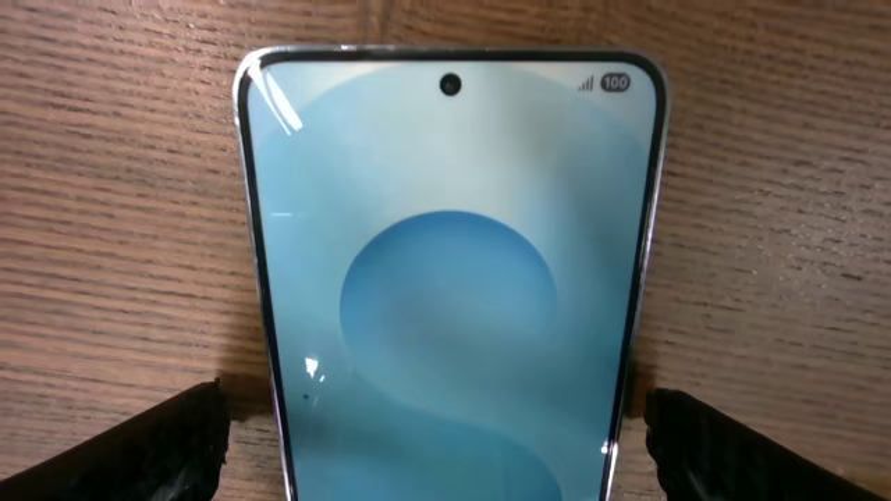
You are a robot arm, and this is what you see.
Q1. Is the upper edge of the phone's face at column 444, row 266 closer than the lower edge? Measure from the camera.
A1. yes

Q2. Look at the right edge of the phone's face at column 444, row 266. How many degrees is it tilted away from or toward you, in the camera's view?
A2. 1° away

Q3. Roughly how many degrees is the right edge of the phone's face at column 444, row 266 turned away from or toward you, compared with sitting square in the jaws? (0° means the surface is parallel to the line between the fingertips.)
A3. 1° away

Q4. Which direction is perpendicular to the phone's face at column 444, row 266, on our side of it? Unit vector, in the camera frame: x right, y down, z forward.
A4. x=0.01, y=0.30, z=-0.95

